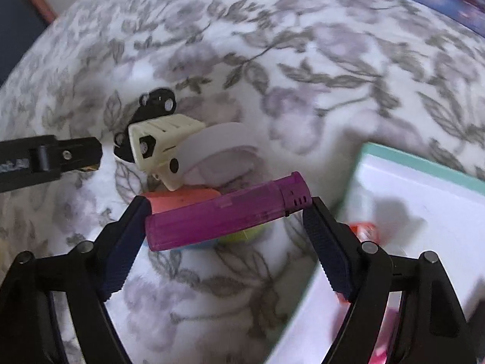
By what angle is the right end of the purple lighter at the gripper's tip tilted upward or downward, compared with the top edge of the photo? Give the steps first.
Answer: Ends: right (307, 185); left (146, 238)
Result: 18° up
